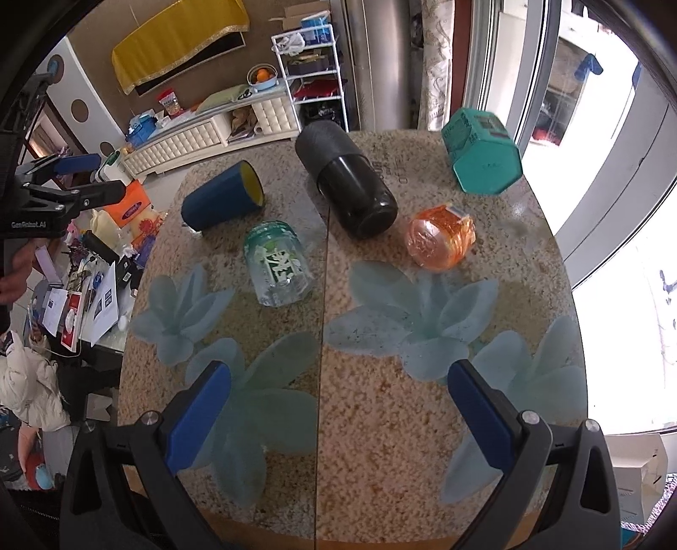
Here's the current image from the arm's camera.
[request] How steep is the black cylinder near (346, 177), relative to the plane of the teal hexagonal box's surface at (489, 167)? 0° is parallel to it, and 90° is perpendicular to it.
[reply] 60°
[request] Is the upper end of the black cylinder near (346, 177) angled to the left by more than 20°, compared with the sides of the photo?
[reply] Yes
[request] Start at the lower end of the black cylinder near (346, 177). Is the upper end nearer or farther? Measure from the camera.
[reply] Farther
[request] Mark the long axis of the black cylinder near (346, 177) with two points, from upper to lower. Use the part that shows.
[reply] (308, 123) and (382, 233)
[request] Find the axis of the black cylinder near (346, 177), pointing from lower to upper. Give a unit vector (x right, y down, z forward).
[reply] x=-0.43, y=-0.85, z=0.32
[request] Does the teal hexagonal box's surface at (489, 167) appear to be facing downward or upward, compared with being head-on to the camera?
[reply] Downward
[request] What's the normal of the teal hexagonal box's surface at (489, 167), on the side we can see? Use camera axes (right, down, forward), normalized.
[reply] x=-0.07, y=0.90, z=-0.43
